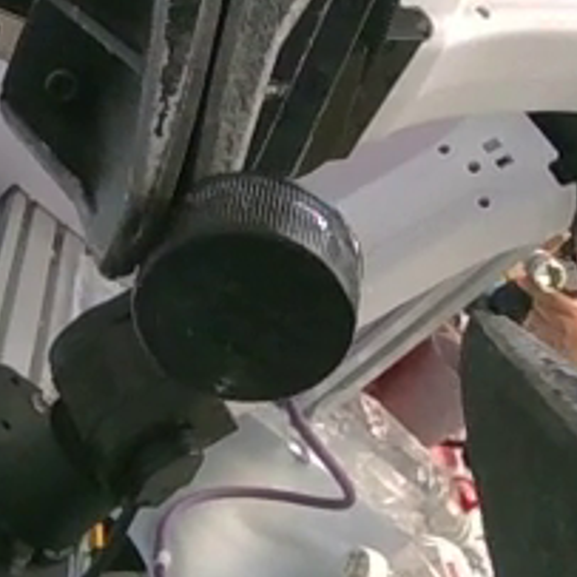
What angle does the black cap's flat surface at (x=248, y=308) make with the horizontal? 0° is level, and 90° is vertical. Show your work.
Normal (right, down, forward): x=-0.08, y=0.59, z=-0.80
Up: x=0.72, y=-0.62, z=-0.31
Result: 80°
